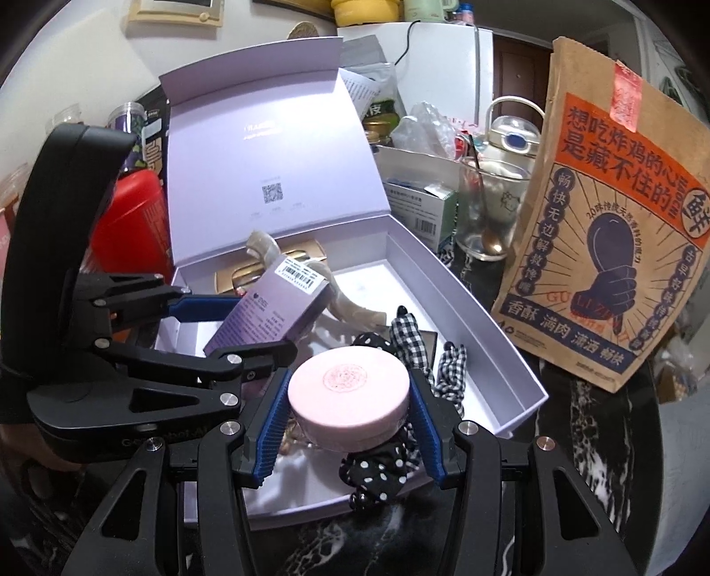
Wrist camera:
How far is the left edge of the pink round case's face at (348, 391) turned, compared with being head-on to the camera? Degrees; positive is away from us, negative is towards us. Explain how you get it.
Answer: Normal (right, down, forward): (-0.06, -0.84, -0.54)
Result: 6
